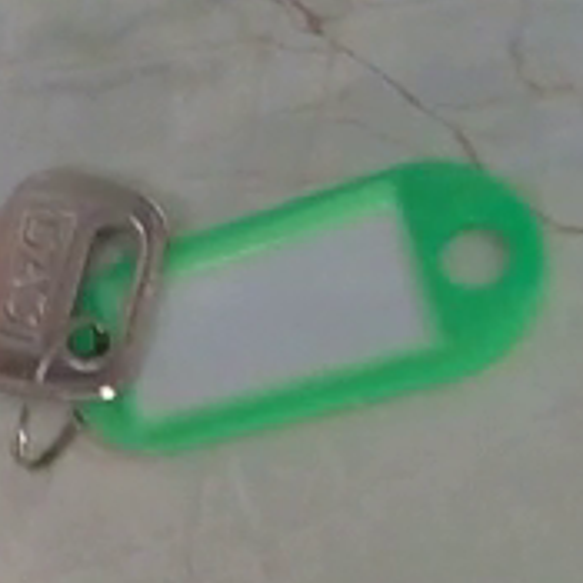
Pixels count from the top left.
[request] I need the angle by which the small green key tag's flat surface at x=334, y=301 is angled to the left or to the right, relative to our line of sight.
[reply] 9 deg left
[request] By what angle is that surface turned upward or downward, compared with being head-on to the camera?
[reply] 8 deg up
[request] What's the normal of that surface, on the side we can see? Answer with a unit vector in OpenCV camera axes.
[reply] (-0.19, -0.15, -0.97)
